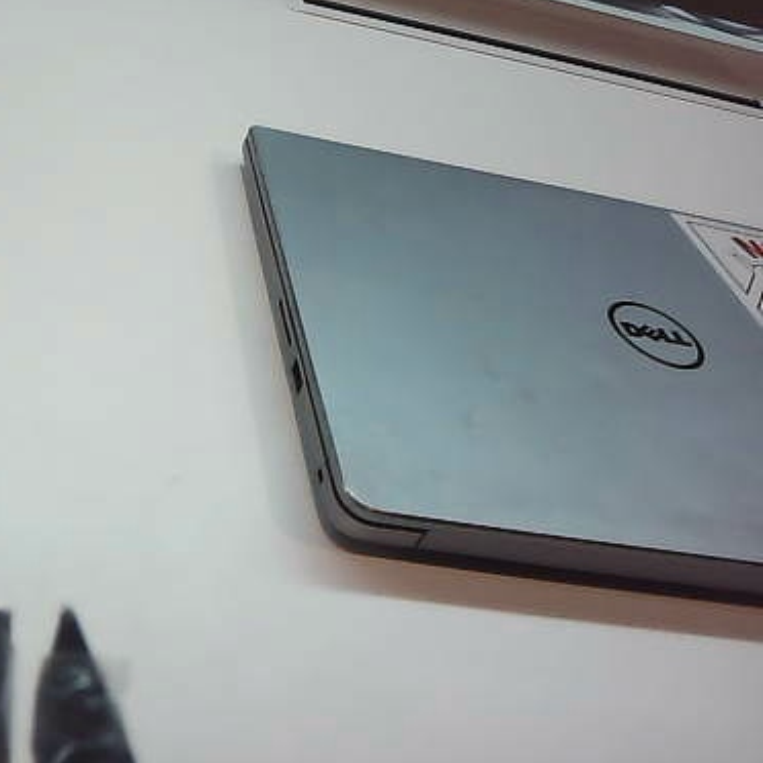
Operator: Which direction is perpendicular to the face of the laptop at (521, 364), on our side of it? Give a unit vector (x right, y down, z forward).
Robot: [0.40, -0.69, -0.61]
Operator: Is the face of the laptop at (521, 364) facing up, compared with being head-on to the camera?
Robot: yes
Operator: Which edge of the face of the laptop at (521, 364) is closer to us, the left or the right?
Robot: left
